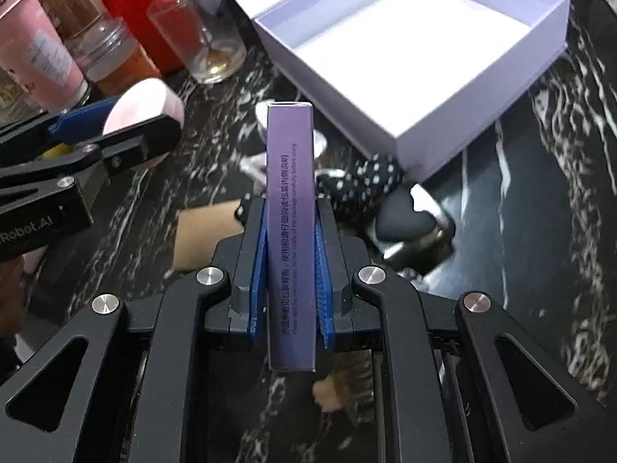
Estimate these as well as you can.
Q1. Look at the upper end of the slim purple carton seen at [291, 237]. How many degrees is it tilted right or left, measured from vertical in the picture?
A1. 0 deg

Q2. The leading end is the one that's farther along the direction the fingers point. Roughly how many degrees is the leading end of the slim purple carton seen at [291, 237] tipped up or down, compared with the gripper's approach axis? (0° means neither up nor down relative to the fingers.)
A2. 56 deg up

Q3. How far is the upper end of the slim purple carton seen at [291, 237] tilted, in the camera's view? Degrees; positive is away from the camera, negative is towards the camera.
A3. -1

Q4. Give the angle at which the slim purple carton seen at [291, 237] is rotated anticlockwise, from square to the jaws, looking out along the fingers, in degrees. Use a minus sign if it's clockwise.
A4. 0

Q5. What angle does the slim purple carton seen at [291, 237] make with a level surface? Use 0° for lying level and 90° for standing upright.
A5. 24 deg

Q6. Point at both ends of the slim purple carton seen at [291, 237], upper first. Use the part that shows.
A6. [291, 102] and [290, 370]

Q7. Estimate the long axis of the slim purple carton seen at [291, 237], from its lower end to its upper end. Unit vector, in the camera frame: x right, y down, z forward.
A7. (-0.01, -1.00, 0.00)

